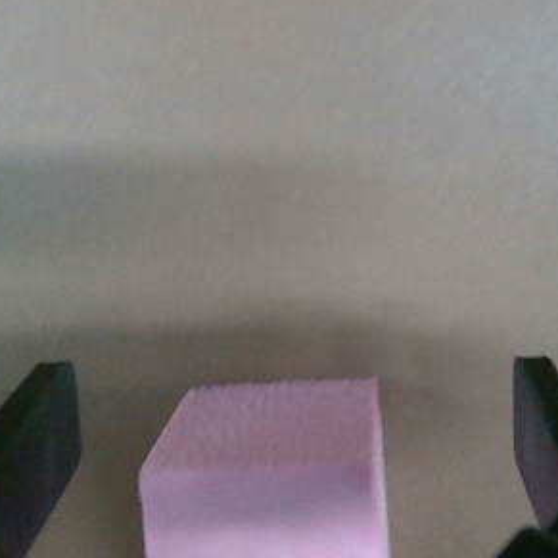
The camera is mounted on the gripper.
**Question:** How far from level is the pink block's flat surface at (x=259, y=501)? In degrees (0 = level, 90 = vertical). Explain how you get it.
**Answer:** Normal (right, down, forward): x=-0.04, y=0.17, z=-0.98
Up: x=-0.11, y=0.19, z=-0.98
Result: 4 deg.

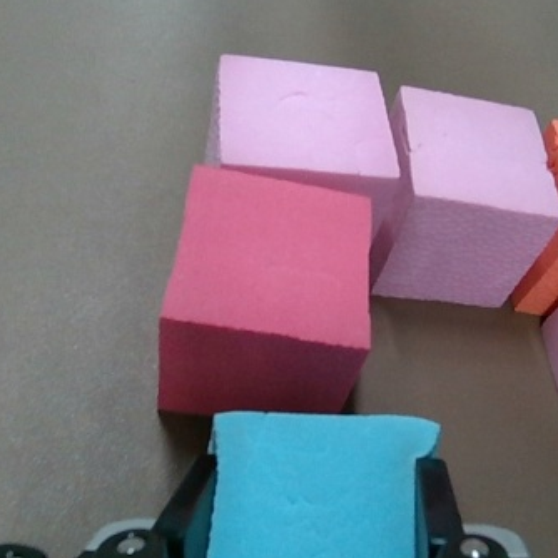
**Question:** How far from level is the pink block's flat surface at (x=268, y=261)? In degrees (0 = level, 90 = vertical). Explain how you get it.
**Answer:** Normal (right, down, forward): x=0.15, y=-0.56, z=-0.81
Up: x=0.15, y=-0.57, z=-0.80
Result: 1 deg.

